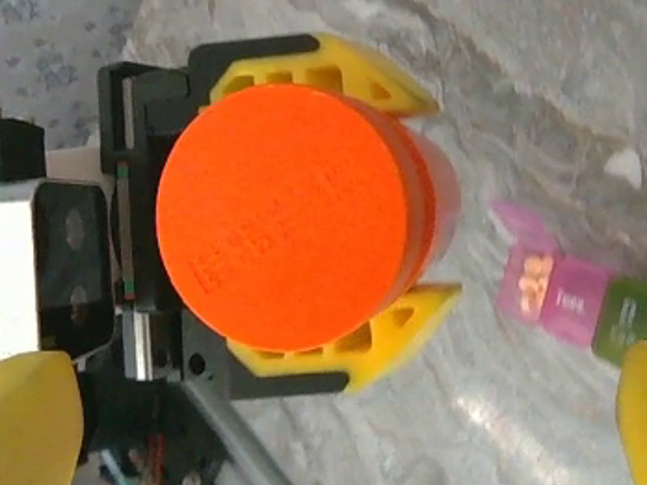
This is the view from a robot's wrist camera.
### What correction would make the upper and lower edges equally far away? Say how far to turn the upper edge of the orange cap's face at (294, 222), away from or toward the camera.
Turn it 7° away from the camera.

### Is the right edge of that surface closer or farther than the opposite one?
Closer.

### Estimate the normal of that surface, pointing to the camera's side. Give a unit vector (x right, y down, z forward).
x=-0.21, y=0.14, z=-0.97

